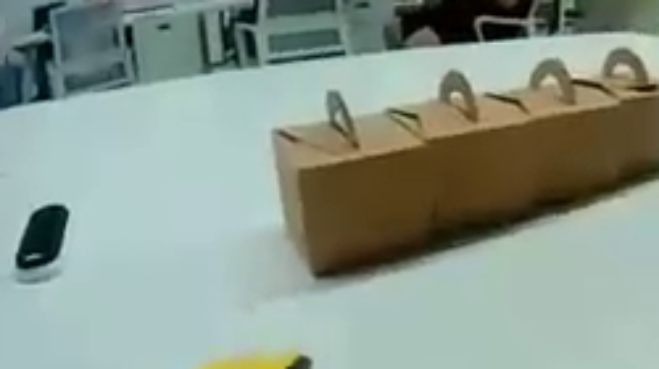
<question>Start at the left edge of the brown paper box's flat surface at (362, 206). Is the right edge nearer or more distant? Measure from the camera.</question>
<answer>more distant</answer>
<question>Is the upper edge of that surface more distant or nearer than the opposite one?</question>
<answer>nearer</answer>
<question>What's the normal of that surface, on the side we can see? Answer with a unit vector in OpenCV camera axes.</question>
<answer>x=0.30, y=0.34, z=-0.89</answer>
